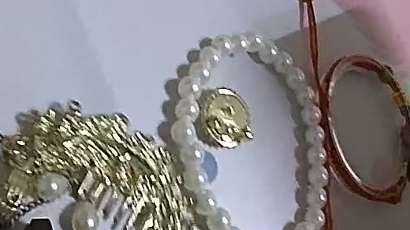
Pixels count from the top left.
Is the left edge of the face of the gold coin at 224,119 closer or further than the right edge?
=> Closer
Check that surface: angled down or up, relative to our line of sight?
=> Up
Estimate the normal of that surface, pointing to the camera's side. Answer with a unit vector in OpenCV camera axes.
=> [0.50, -0.26, -0.82]
